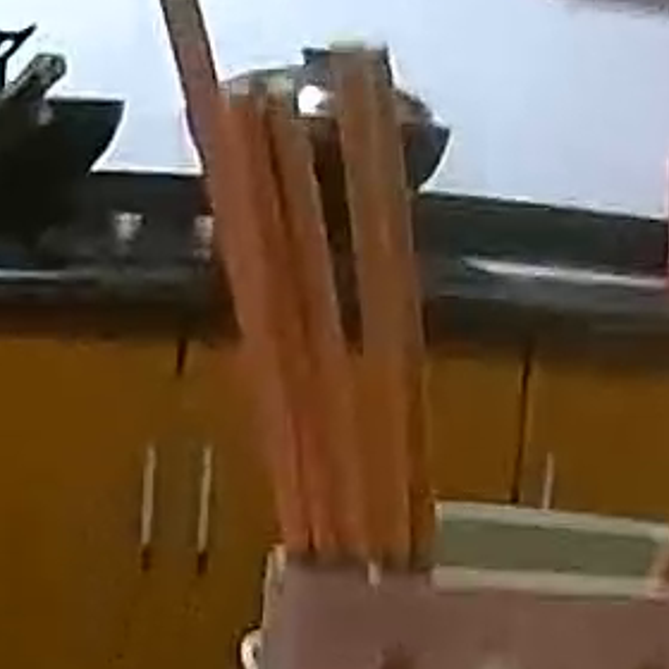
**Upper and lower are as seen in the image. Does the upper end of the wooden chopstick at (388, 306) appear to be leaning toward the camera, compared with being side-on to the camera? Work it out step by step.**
Ends: upper (363, 45); lower (402, 570)
Axis, lower to upper (right, down, forward): x=-0.07, y=-0.88, z=-0.47
Result: yes

